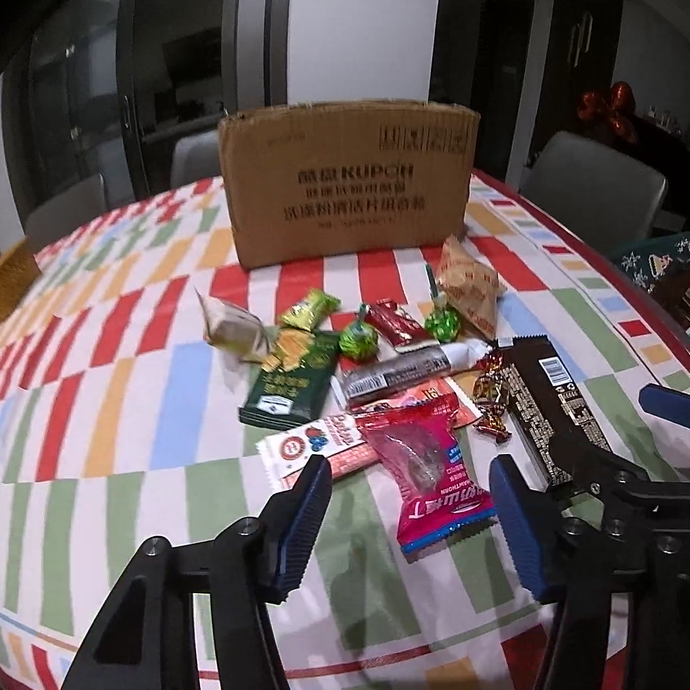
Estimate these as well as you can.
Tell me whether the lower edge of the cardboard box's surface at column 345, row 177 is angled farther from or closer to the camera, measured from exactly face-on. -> Farther.
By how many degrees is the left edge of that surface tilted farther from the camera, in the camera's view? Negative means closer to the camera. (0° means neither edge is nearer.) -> -7
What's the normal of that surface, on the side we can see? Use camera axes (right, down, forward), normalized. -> [0.15, 0.70, -0.70]
